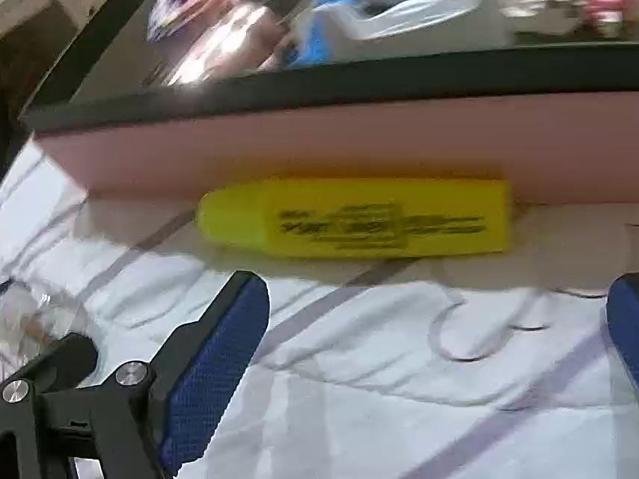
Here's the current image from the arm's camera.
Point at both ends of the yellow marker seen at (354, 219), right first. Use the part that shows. (513, 217) and (197, 217)
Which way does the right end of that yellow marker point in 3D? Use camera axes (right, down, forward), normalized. (0.91, 0.01, -0.42)
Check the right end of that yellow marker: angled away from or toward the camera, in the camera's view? toward
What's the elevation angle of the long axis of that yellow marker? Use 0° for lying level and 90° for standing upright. 2°
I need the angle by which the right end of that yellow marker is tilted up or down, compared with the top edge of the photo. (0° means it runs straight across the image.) 0°
